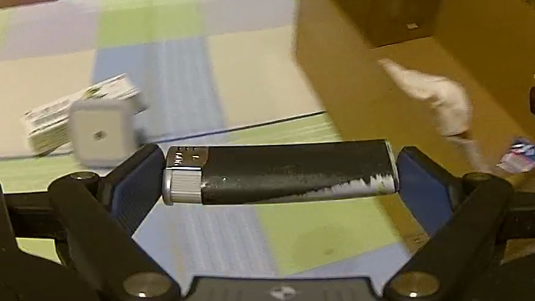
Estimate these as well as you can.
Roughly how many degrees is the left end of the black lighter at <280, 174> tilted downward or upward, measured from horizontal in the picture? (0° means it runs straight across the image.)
Downward by 3°.
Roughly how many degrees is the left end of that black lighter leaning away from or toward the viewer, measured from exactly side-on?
0°.
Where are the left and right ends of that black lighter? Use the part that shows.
<161, 176> and <398, 165>
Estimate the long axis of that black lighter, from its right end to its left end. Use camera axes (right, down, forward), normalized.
x=-1.00, y=0.04, z=0.02
